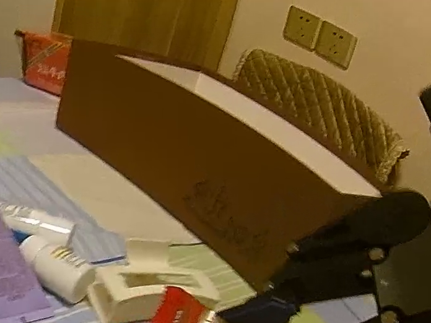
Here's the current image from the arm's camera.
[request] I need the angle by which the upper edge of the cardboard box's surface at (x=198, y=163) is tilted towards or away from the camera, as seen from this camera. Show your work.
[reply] Normal (right, down, forward): [-0.58, 0.01, -0.81]
Result: Towards by 1 degree
